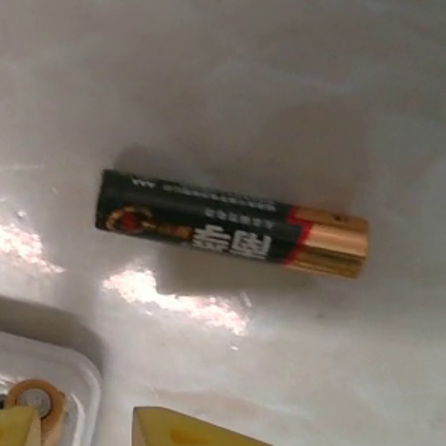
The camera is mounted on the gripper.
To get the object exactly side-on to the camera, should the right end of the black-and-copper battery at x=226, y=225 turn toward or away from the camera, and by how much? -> turn it toward the camera by 8 degrees
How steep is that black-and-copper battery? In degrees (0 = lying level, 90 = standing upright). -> 0 degrees
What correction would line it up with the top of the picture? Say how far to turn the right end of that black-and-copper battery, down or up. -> turn it up by 11 degrees
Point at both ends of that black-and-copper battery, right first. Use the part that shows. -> x=367, y=253 and x=98, y=200
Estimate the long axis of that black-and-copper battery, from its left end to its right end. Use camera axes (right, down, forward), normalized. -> [0.97, 0.19, 0.12]
